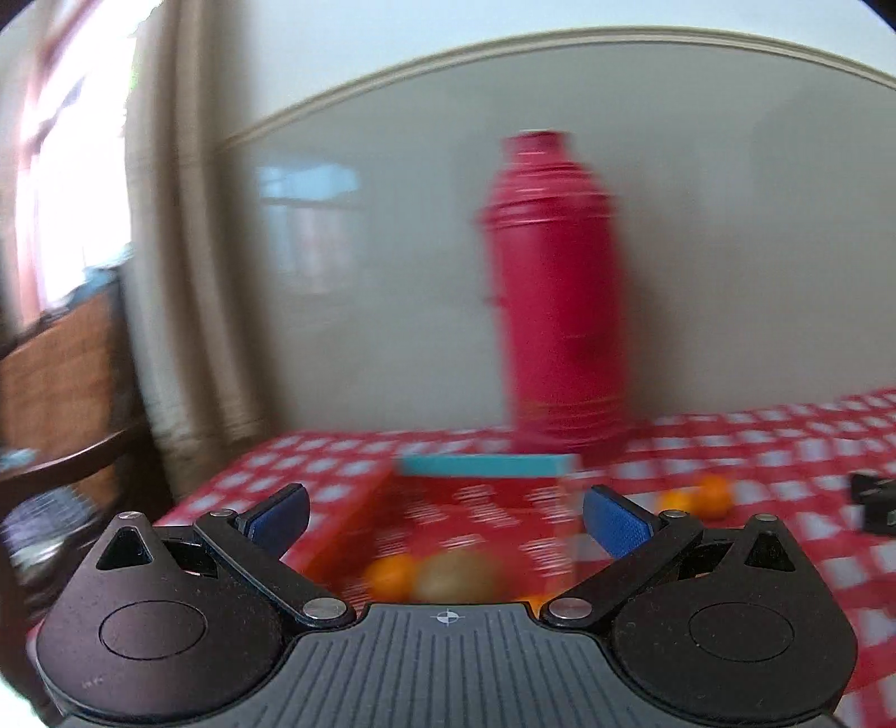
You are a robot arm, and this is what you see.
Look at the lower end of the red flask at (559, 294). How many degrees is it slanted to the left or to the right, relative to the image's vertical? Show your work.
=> Ends: lower (570, 460); upper (535, 131)
Result: 6° right
